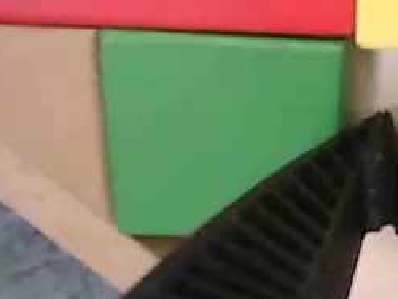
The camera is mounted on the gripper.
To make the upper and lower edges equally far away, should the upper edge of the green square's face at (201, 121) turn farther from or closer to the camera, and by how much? Turn it farther from the camera by 29 degrees
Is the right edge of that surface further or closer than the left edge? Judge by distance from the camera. Closer
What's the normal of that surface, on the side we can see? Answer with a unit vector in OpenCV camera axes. (-0.25, 0.50, -0.83)
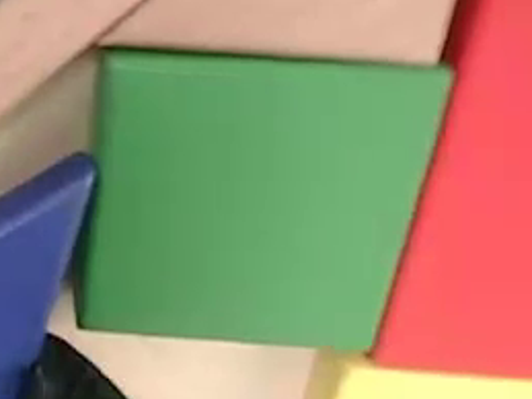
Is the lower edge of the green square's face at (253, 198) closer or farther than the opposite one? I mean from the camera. Farther
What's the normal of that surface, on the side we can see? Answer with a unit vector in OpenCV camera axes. (0.26, 0.44, -0.86)
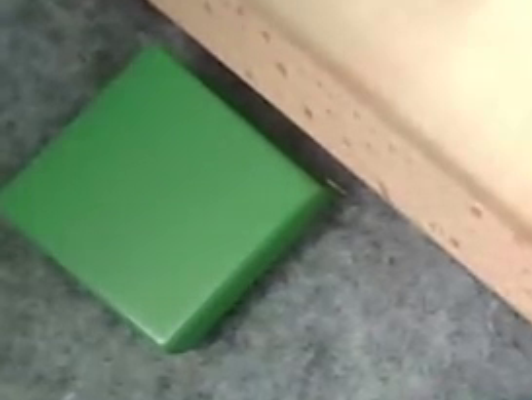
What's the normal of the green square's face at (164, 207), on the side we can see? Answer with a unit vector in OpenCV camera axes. (-0.28, -0.18, -0.94)
